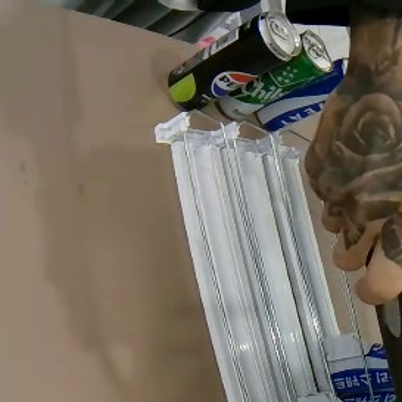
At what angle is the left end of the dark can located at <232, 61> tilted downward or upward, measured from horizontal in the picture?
33 degrees down.

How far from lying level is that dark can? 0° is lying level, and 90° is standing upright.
87 degrees.

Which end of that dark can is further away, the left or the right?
Left.

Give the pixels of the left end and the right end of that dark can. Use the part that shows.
<174, 101> and <293, 24>

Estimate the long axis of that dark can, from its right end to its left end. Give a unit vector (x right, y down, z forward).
[-0.67, 0.36, 0.65]

